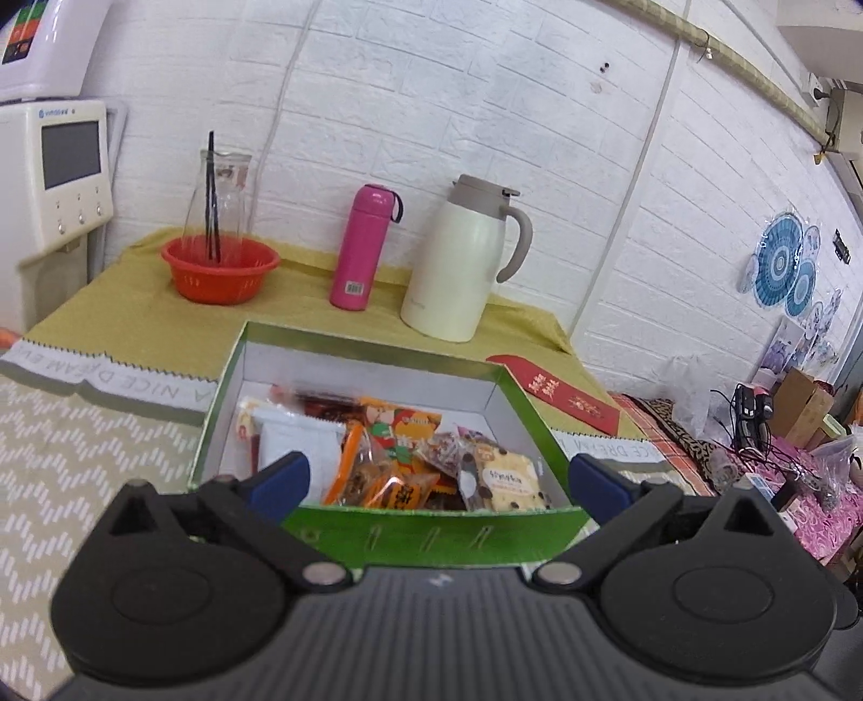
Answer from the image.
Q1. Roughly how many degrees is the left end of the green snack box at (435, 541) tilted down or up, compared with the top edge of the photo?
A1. 0 deg.

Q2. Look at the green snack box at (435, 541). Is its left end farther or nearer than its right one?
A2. Nearer.

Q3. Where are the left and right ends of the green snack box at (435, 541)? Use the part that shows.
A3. (283, 531) and (588, 532)

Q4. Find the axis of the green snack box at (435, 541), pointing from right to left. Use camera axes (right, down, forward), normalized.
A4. [-0.92, -0.18, -0.33]

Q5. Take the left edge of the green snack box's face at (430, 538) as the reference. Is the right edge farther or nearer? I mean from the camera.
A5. Farther.

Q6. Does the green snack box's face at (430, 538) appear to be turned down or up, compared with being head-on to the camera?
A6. Down.

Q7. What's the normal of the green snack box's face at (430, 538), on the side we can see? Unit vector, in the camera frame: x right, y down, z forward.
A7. [0.20, 0.51, -0.84]

